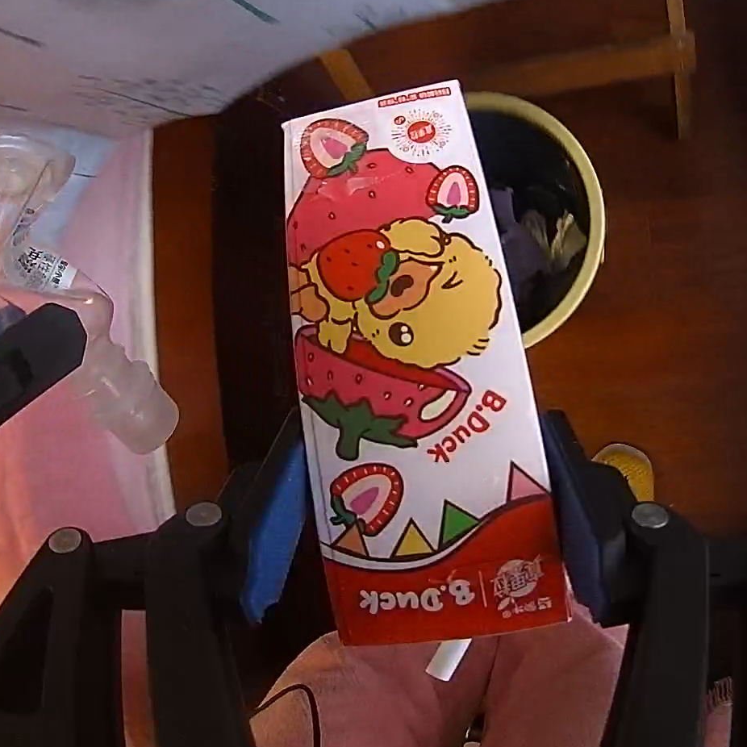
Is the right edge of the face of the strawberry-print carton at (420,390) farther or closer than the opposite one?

closer

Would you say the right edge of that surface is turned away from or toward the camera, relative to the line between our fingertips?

toward

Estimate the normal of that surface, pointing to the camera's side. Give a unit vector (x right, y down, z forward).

(-0.25, -0.15, -0.96)

